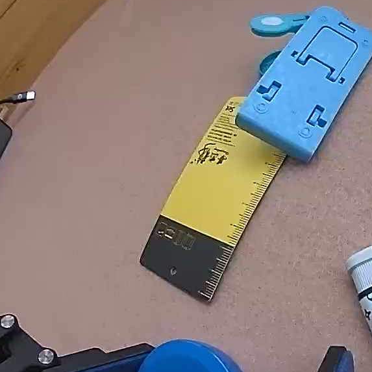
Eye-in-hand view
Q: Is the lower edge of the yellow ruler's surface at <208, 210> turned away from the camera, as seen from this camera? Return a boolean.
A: false
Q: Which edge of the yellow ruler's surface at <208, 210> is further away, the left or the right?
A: the left edge
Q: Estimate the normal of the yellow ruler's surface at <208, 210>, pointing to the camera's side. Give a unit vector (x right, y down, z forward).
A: x=-0.57, y=-0.47, z=-0.67
